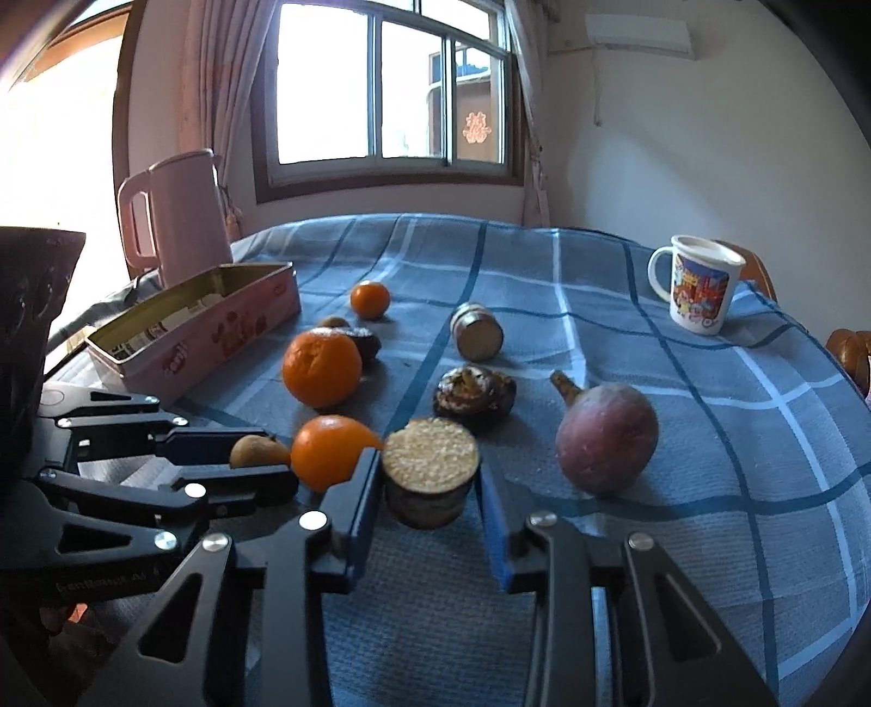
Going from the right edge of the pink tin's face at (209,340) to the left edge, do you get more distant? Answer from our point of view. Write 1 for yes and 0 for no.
0
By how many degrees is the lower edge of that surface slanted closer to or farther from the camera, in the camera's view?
Farther by 6°
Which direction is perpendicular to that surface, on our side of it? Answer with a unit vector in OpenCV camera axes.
[0.94, 0.13, -0.31]
